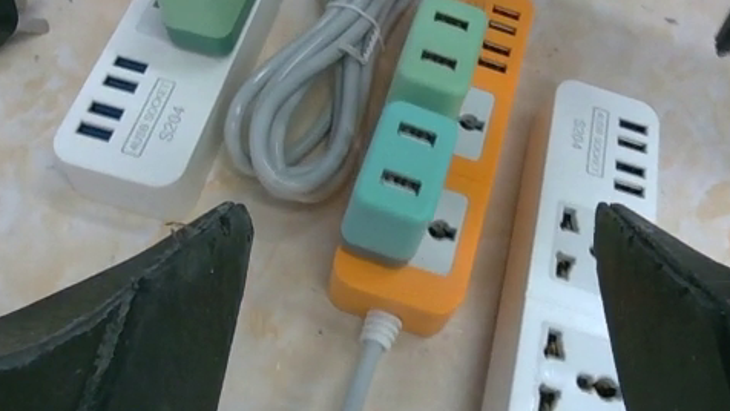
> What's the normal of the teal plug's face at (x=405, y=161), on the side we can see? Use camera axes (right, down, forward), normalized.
[0.15, -0.38, -0.91]
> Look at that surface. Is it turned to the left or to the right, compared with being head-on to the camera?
Right.
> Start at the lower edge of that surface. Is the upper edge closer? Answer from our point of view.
No.
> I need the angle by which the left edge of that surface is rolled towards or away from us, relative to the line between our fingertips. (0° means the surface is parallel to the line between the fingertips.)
13° towards.
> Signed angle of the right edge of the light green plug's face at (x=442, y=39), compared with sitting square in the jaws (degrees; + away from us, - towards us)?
11
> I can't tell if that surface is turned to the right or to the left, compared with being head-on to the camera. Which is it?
Right.
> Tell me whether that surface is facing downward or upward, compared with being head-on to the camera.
Up.
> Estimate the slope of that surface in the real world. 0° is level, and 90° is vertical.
1°.
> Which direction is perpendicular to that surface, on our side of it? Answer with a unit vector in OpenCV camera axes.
[0.11, -0.37, -0.92]
